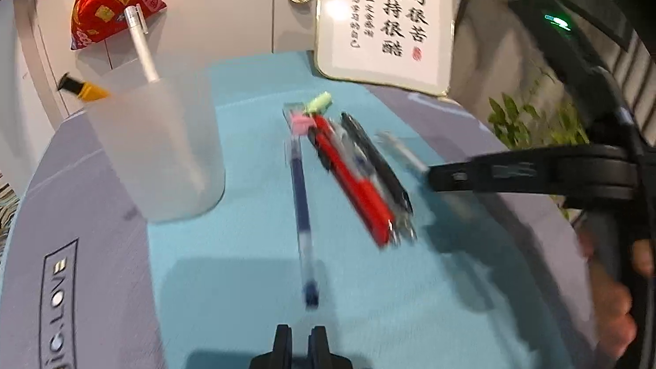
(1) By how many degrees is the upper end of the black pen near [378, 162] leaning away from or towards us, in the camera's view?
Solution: away from us by 47°
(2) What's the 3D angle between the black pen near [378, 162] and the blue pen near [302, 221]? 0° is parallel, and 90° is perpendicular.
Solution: 8°
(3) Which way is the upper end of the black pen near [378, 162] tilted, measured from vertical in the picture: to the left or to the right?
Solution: to the left
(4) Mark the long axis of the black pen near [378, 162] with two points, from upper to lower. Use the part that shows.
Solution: [342, 113] and [411, 214]
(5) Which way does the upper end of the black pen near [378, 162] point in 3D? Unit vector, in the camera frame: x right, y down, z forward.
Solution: x=-0.28, y=-0.65, z=0.71
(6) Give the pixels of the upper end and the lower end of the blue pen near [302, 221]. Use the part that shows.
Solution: [292, 135] and [312, 308]
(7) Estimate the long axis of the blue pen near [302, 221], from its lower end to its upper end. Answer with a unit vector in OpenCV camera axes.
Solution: x=-0.14, y=-0.69, z=0.71
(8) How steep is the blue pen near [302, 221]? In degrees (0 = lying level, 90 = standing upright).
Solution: 0°
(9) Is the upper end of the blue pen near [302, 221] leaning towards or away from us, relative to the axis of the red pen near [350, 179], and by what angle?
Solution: away from us by 4°
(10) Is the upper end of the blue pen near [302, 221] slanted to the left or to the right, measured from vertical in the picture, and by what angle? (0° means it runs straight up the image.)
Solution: to the left by 6°
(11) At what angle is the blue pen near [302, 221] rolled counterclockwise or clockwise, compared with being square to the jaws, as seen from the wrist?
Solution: counterclockwise by 7°
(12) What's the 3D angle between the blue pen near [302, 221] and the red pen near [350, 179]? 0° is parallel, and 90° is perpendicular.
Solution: 16°
